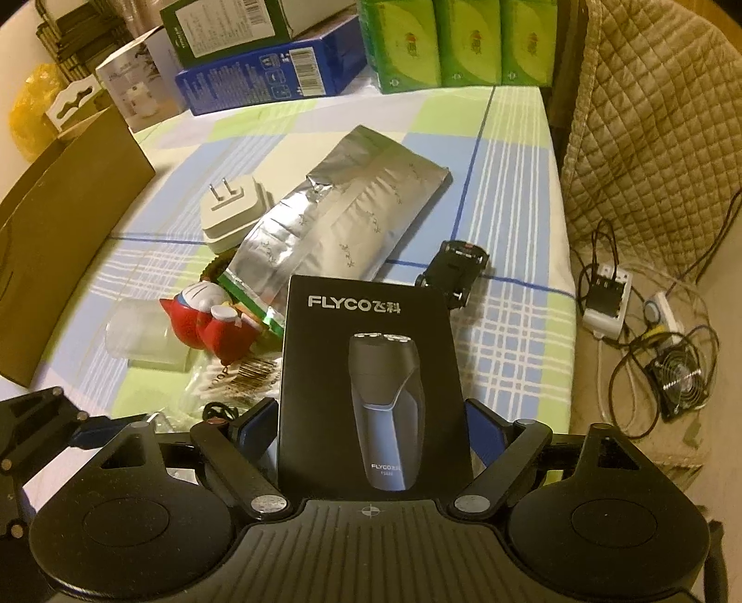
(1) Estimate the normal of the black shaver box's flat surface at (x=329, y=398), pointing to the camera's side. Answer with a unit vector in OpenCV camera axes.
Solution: (0.15, -0.59, -0.79)
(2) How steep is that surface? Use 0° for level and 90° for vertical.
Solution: 18°
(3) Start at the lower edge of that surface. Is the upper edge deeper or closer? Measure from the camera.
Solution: deeper
